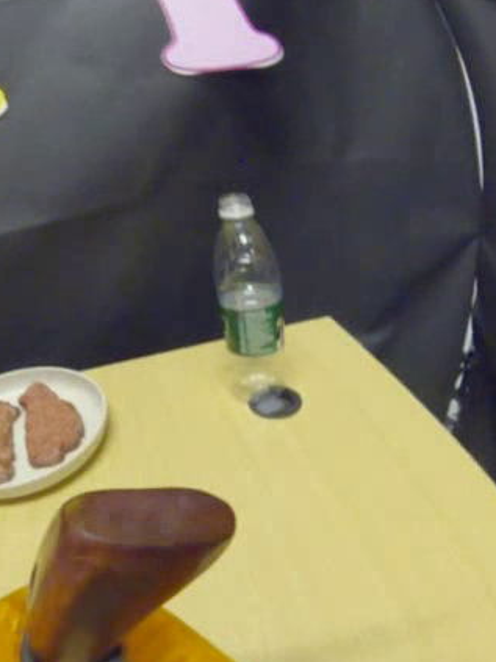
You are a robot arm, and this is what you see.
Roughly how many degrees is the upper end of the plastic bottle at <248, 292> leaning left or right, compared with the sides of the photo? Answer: 7° left
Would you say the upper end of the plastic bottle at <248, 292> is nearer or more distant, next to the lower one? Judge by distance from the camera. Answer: Nearer
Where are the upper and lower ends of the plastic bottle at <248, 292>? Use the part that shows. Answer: <232, 193> and <258, 393>
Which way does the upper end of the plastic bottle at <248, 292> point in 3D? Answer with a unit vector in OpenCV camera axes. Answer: [-0.08, -0.96, -0.26]
